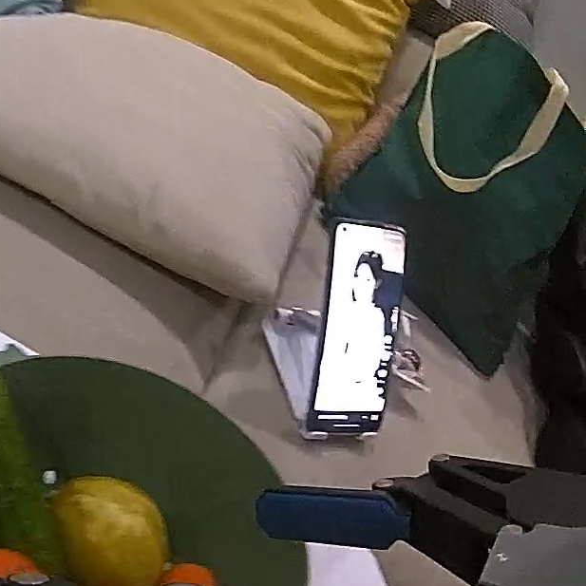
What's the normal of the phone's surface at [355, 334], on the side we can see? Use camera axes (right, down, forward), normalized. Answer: [0.47, 0.16, -0.87]
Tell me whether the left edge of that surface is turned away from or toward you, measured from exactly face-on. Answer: toward me
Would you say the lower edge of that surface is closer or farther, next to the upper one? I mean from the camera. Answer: farther
